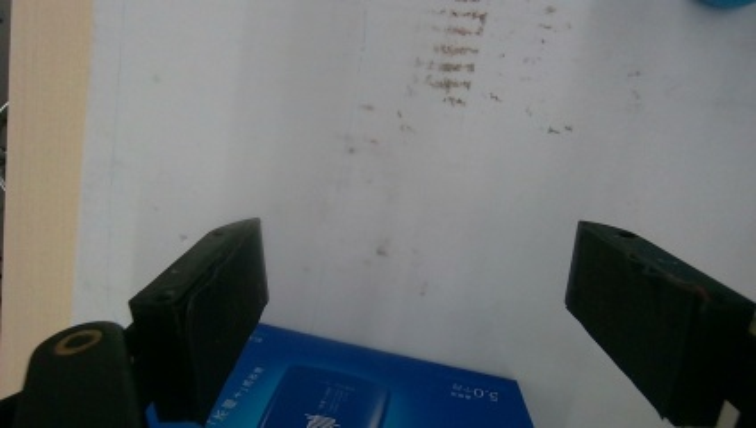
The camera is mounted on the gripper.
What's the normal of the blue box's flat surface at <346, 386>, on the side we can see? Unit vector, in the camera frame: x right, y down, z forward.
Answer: [0.17, -0.97, -0.16]
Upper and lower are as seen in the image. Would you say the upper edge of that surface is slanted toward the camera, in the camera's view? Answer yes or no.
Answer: no
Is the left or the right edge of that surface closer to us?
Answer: the left edge
